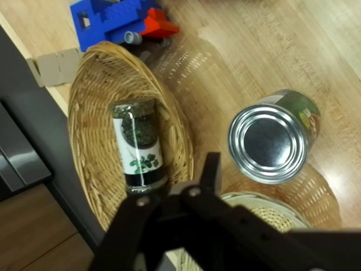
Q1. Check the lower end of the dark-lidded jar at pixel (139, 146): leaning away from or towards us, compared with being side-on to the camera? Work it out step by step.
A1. Ends: lower (146, 192); upper (131, 99)
Axis, upper to lower (right, down, forward): (0.12, 0.97, 0.23)
Result: away from us

